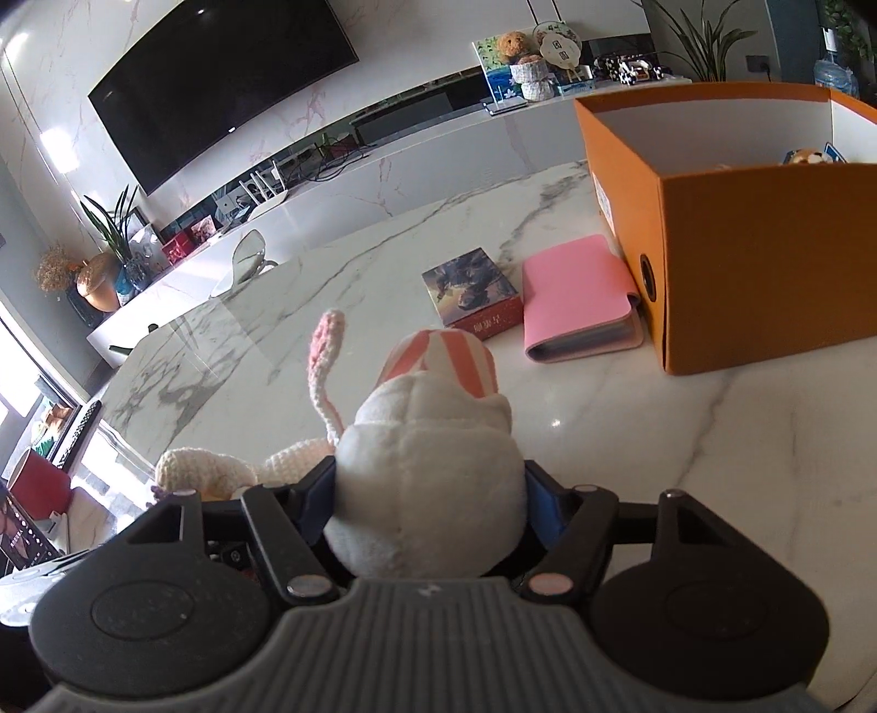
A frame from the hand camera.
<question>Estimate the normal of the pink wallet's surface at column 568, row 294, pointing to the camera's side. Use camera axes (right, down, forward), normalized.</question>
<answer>[-0.47, -0.66, -0.58]</answer>
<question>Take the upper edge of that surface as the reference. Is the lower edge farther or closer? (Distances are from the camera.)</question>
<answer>closer</answer>
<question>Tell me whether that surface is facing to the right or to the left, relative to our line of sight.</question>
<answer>to the left</answer>
